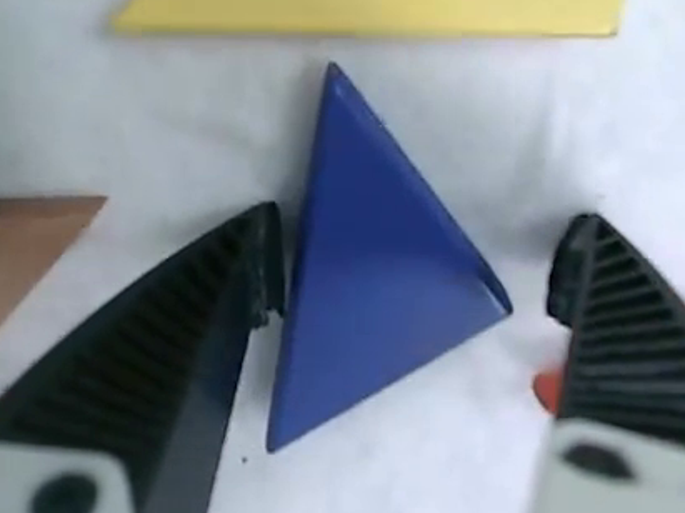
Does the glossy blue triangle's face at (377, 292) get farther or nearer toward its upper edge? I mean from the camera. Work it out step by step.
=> Normal (right, down, forward): [0.13, 0.50, -0.85]
Result: Nearer.
